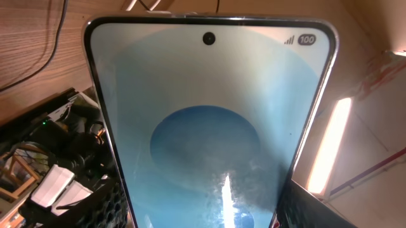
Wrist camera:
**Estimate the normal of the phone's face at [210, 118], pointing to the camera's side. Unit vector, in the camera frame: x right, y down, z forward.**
x=-0.02, y=0.45, z=-0.89

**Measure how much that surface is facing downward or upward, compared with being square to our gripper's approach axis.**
Downward by 1 degree.

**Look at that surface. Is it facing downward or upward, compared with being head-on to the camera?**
Downward.

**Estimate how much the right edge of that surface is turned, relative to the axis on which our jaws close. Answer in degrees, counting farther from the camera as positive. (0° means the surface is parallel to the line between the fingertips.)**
-1

